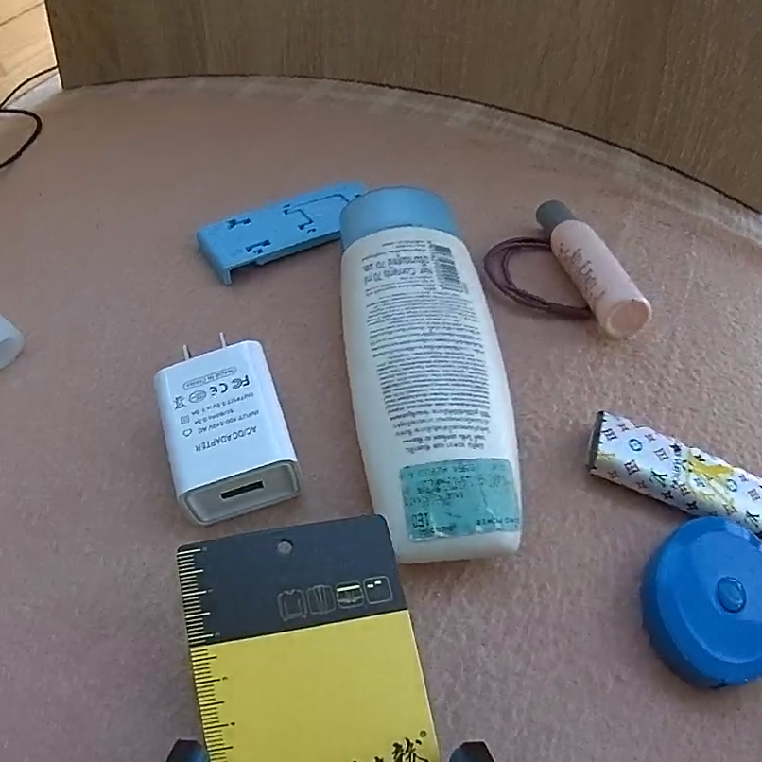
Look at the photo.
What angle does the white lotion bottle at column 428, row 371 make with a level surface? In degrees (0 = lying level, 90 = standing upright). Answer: 4°.
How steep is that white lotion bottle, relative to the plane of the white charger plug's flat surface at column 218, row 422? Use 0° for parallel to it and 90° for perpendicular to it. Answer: 1°.
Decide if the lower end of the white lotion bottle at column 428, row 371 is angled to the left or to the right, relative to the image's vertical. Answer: Right.
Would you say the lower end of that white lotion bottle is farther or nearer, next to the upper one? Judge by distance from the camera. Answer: Nearer.
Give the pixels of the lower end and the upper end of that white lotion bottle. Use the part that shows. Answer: column 457, row 560 and column 388, row 187
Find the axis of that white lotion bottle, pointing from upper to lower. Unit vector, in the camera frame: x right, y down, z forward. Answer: x=0.10, y=0.81, z=-0.57
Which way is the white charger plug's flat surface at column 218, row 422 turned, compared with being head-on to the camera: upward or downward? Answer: Up.
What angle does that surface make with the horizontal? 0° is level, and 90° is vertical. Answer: 3°.
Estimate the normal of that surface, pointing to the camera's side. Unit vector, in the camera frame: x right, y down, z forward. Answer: x=-0.04, y=-0.59, z=-0.80
